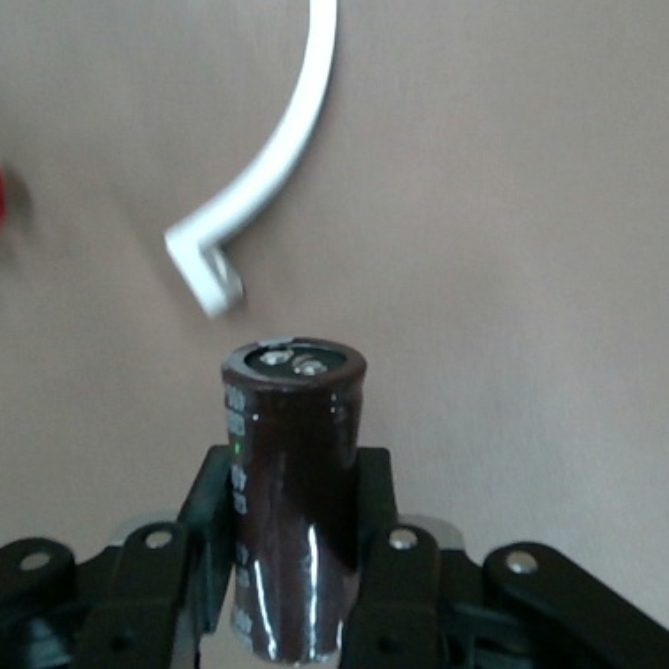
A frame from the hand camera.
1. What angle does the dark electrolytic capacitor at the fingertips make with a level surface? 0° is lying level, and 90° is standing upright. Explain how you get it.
Ends: lower 296,662; upper 290,338
Axis, upper to lower (right, down, forward): x=0.01, y=0.96, z=0.27
Up: x=0.03, y=0.31, z=-0.95
Result: 2 degrees
